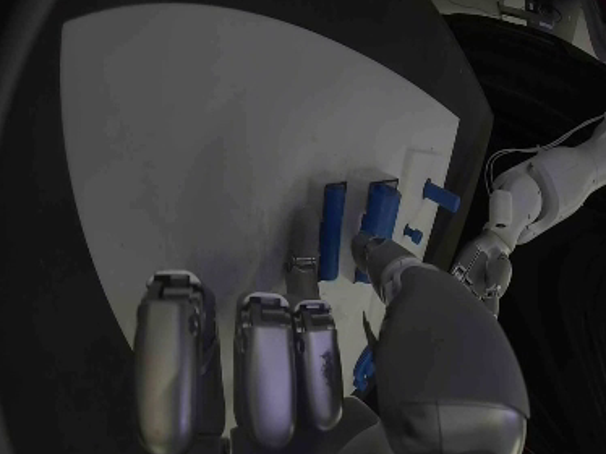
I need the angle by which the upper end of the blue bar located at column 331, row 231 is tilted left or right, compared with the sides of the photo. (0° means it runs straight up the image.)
5 deg right

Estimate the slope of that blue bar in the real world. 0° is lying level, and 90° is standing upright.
1 deg

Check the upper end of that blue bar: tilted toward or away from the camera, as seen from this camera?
toward

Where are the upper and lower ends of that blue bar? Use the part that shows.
column 335, row 182 and column 327, row 280

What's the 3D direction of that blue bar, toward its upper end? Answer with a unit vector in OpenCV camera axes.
x=0.04, y=-0.93, z=-0.37

